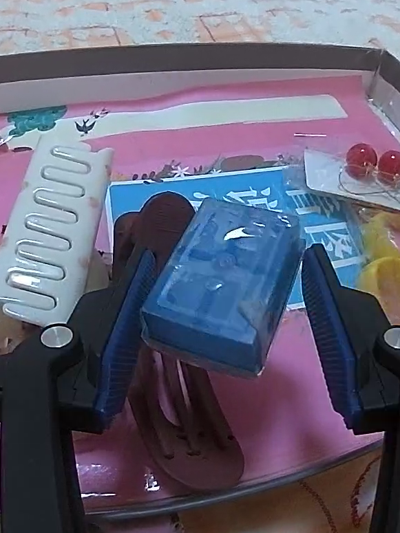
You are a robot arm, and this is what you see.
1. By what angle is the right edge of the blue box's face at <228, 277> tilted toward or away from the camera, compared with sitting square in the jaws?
2° away.
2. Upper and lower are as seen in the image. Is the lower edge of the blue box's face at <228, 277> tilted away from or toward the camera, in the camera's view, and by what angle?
29° toward.
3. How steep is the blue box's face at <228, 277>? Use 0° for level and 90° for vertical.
7°.
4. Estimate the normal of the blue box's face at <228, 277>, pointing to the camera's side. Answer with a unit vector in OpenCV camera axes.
(-0.01, -0.50, -0.86)
